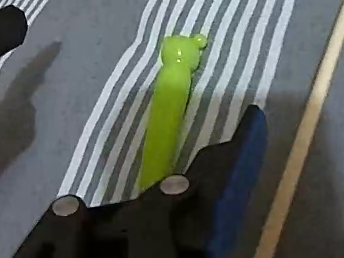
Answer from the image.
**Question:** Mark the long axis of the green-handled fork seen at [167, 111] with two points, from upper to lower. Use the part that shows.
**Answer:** [187, 29] and [152, 194]

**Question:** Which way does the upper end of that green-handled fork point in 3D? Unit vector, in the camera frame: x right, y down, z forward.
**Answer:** [0.21, -0.93, 0.31]

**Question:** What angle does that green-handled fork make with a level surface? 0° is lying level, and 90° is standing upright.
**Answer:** 2°

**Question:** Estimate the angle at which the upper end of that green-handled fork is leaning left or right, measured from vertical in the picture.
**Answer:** Right by 12°

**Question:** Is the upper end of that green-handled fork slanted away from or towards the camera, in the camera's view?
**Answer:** Away from the camera

